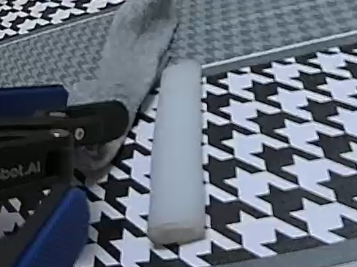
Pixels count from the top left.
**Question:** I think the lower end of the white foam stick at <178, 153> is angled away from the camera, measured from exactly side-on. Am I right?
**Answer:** No

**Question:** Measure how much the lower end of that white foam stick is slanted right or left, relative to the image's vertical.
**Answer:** Left by 1°

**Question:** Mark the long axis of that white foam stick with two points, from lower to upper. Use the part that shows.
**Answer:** <178, 245> and <181, 60>

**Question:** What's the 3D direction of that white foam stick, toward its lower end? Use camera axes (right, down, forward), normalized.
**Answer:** [-0.02, 0.68, -0.73]

